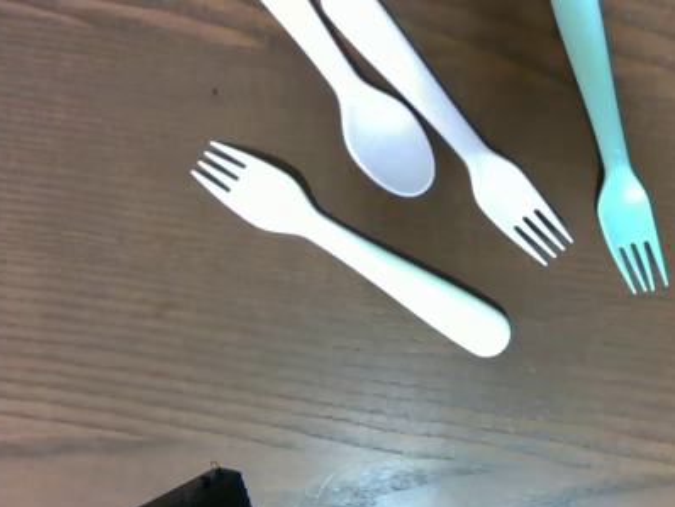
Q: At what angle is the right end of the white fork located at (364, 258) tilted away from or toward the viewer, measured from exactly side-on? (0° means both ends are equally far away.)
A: toward by 10 deg
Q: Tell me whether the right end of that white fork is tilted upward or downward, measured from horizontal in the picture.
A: down
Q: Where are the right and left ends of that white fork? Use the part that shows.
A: (506, 345) and (201, 157)
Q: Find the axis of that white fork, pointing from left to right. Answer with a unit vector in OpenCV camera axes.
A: (0.83, 0.52, -0.20)
